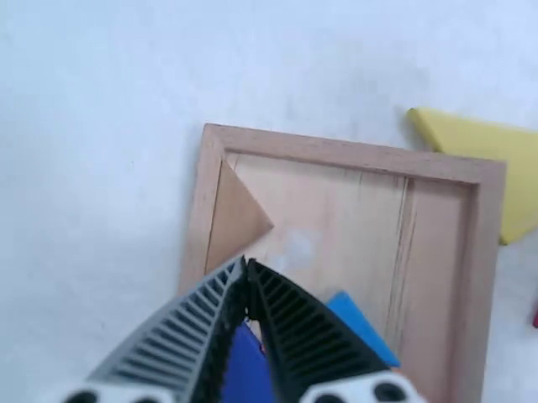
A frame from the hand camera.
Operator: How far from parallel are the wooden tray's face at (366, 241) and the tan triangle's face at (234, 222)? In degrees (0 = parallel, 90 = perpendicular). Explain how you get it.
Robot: Normal (right, down, forward): [-0.10, -0.09, -0.99]
Other normal: [-0.09, -0.10, -0.99]
Result: 1 deg
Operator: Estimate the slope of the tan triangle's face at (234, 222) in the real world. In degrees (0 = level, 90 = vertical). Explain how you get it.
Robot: Normal (right, down, forward): [-0.09, -0.10, -0.99]
Up: [-0.08, -0.12, -0.99]
Result: 1 deg
